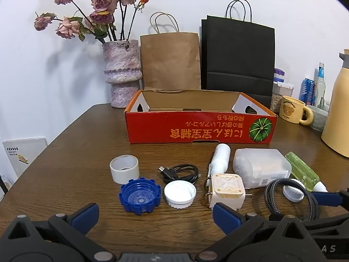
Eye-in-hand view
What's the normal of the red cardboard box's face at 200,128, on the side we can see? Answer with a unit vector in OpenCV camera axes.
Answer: [0.05, 0.45, -0.89]
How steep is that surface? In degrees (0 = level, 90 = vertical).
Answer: 88 degrees.
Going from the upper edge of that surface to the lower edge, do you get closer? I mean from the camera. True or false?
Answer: False.
